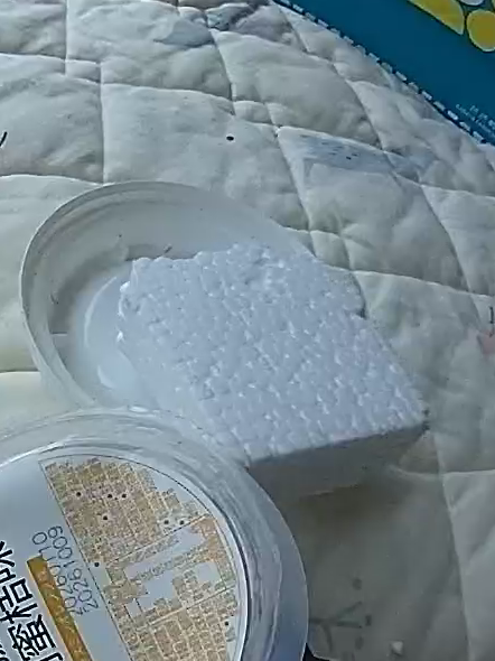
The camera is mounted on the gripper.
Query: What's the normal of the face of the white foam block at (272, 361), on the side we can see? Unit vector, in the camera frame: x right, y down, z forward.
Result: (0.31, -0.72, -0.63)
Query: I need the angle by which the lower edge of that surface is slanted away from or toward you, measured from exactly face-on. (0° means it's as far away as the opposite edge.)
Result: Toward me by 47 degrees.
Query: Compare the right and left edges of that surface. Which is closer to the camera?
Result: The left edge.
